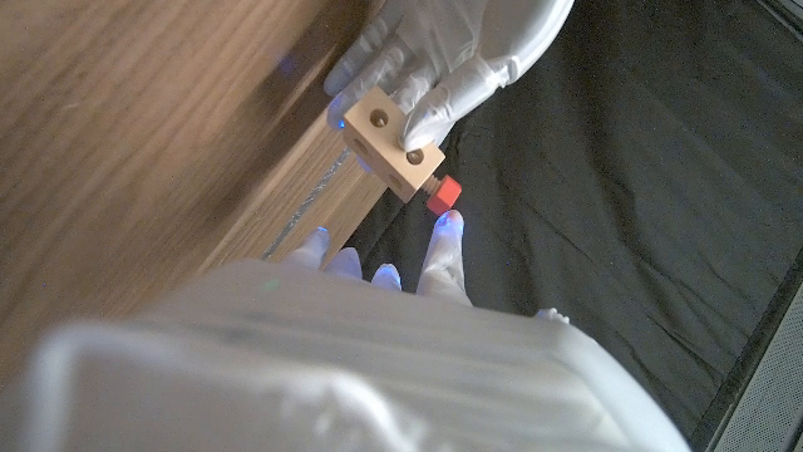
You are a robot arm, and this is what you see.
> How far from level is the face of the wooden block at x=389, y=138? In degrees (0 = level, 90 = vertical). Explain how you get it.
Normal (right, down, forward): [0.15, -0.18, -0.97]
Up: [0.78, 0.61, -0.14]
Result: 82 deg.
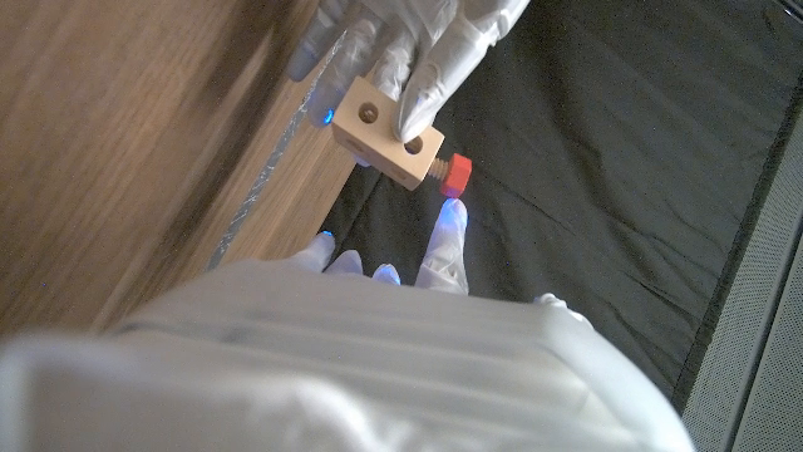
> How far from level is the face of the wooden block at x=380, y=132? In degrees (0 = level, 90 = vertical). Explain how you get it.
Normal (right, down, forward): [0.17, -0.06, -0.98]
Up: [0.87, 0.50, -0.05]
Result: 81 deg.
